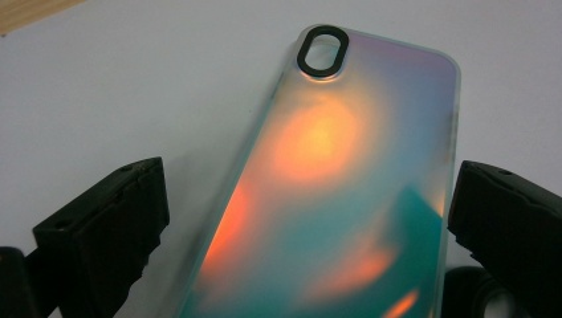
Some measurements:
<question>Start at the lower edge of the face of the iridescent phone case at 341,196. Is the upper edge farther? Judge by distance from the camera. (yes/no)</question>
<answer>Yes.</answer>
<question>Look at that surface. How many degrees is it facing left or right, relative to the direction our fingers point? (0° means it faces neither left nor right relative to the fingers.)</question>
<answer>0°.</answer>
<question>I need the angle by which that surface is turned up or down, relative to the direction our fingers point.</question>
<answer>43° up.</answer>
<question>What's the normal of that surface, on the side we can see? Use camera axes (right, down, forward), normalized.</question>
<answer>(0.00, -0.43, -0.90)</answer>
